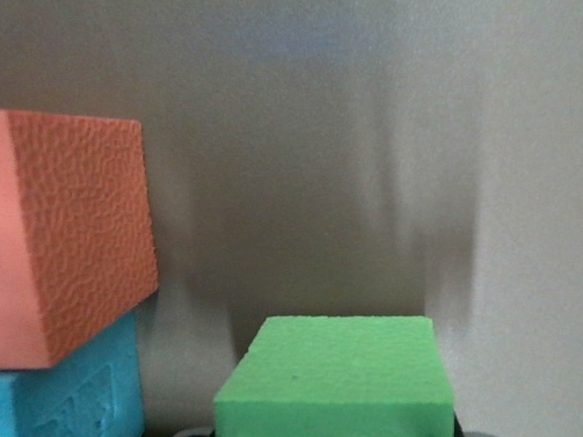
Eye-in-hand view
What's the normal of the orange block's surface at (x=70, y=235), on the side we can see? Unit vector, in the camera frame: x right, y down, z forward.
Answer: (0.99, 0.00, -0.17)
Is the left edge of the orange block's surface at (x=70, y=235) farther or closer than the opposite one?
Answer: Closer
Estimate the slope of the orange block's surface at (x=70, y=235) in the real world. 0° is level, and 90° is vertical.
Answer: 88°
